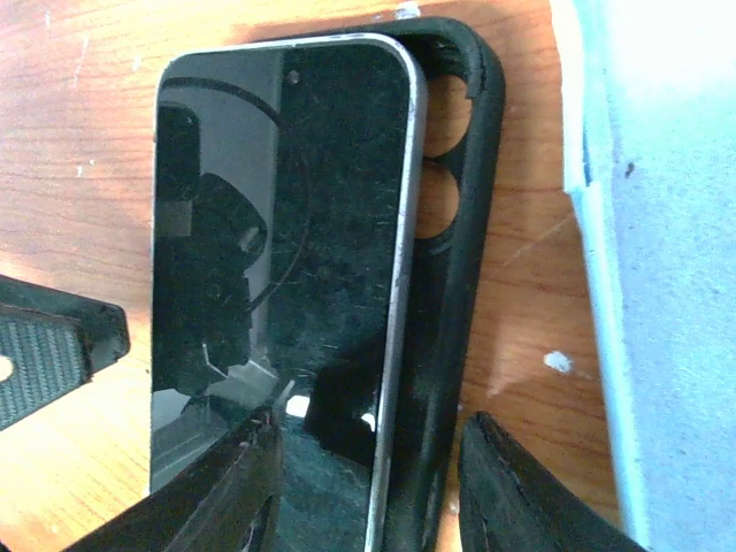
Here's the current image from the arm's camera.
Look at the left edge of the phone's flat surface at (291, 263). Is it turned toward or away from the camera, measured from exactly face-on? Away
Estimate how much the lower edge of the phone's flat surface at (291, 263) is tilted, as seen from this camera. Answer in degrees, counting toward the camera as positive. -6
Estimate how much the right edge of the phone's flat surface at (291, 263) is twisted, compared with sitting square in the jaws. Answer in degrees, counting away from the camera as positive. -28
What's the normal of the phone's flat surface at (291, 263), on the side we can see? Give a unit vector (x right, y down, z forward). x=-0.49, y=0.11, z=-0.87
